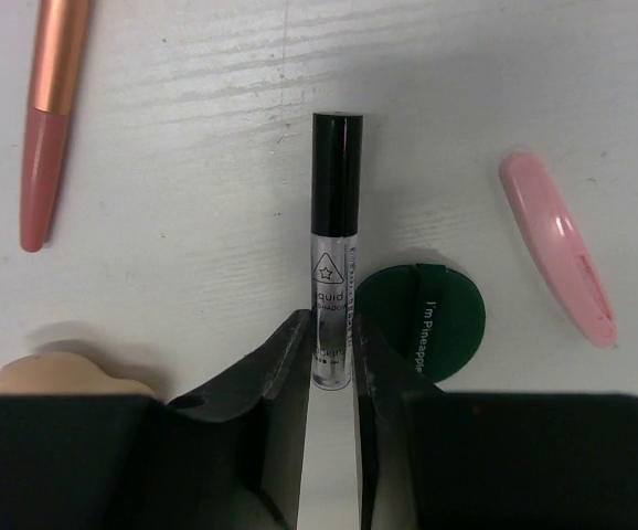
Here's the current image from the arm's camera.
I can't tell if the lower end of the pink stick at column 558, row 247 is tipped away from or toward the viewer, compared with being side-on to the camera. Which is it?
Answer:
away from the viewer
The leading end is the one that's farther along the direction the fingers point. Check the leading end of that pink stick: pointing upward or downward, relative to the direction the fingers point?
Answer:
upward
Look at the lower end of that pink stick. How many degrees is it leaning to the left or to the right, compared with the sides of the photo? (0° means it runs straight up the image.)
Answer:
26° to the right
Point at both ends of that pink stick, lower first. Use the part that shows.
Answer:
column 607, row 348 and column 511, row 153
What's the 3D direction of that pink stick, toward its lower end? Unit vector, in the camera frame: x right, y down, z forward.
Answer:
(0.54, 0.83, 0.17)
